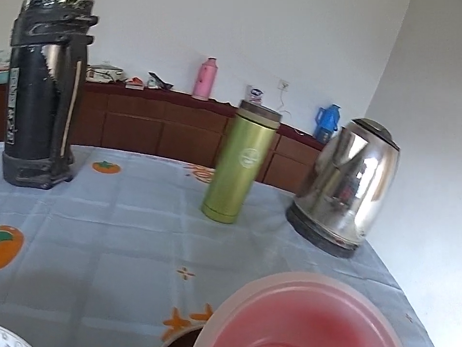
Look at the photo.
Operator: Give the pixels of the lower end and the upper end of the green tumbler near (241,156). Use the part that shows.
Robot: (217,222) and (266,92)
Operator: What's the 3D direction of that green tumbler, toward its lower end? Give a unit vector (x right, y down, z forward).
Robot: (-0.33, 0.90, 0.30)
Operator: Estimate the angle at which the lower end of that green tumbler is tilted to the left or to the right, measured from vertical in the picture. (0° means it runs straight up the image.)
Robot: Left by 21°.
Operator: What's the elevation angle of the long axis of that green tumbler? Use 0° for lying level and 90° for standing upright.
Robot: 89°.
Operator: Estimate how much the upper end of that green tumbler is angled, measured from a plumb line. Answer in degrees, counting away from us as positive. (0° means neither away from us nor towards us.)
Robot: 1
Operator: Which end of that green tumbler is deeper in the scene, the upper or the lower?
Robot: Lower.
